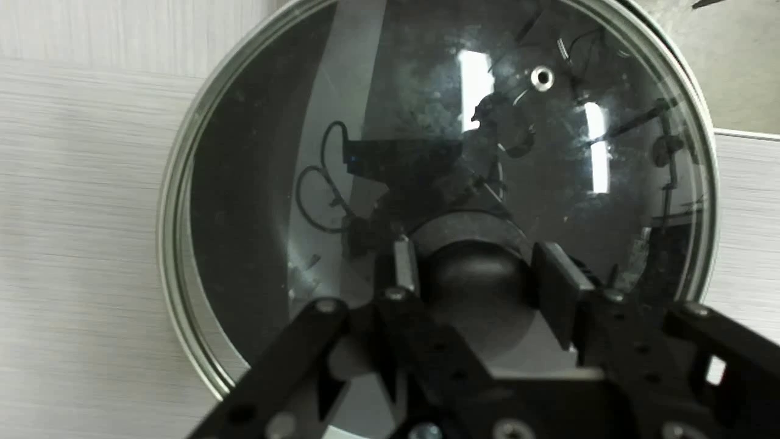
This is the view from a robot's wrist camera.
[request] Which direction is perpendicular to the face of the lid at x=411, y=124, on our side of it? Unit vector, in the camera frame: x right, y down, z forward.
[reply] (0.06, 0.20, -0.98)
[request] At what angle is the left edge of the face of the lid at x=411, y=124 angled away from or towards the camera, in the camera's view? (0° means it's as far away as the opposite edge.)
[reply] towards by 6°
